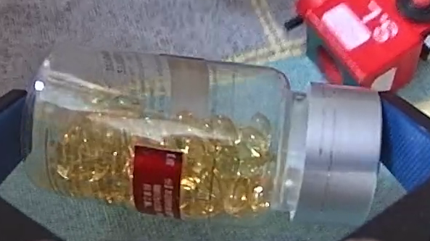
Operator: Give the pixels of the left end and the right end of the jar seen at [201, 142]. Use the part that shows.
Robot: [26, 109] and [378, 163]
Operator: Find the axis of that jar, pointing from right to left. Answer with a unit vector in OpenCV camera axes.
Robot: (-0.99, -0.15, 0.00)
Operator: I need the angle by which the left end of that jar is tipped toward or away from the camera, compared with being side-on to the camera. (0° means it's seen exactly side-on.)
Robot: 1° away from the camera
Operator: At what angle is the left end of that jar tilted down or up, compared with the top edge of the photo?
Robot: 9° up
